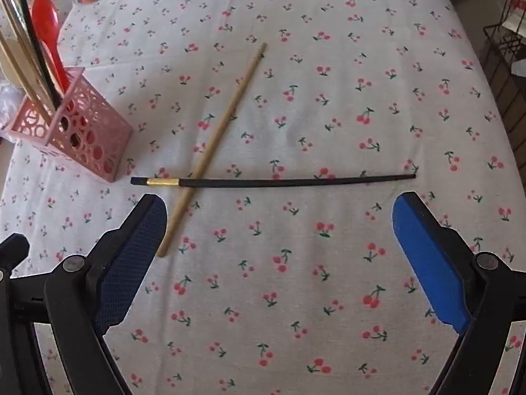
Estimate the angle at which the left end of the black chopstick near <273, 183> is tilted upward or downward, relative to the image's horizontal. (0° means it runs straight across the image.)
1 deg down
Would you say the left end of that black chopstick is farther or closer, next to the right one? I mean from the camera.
farther
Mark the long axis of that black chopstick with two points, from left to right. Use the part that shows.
<130, 181> and <415, 175>
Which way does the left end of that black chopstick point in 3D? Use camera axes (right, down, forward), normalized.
[-0.98, 0.01, 0.20]
